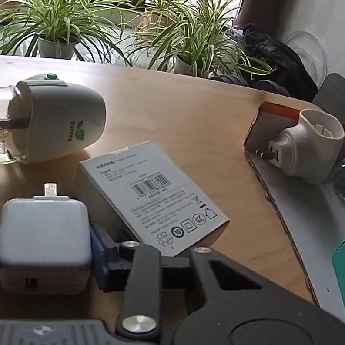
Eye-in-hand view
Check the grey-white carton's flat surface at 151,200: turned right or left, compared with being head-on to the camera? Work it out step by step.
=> Normal (right, down, forward): x=0.34, y=-0.71, z=-0.62
Result: right
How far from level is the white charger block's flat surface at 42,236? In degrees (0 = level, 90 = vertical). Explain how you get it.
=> Normal (right, down, forward): x=0.27, y=-0.71, z=-0.65
Up: x=0.35, y=-0.71, z=-0.61
Result: 5°
